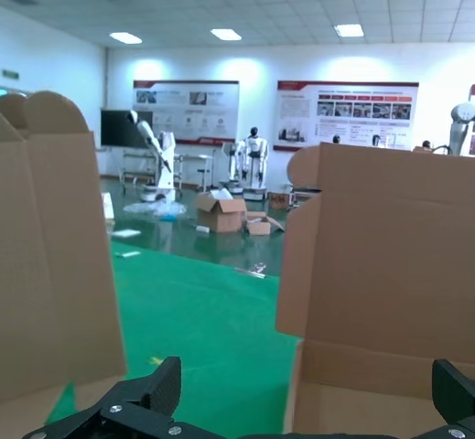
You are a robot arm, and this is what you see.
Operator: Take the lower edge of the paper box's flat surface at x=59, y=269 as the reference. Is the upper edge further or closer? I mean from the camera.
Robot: Closer.
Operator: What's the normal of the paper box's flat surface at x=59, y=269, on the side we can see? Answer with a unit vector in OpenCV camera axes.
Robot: x=0.33, y=0.12, z=-0.94
